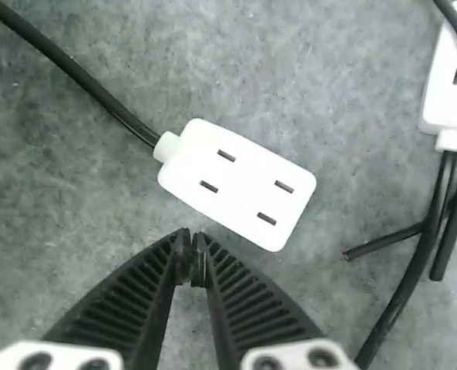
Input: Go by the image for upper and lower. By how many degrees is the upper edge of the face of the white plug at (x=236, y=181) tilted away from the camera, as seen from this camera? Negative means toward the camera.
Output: 2
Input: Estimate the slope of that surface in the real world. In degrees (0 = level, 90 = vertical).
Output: 10 degrees
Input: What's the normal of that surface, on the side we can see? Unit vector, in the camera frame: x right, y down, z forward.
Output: x=0.00, y=-0.02, z=-1.00
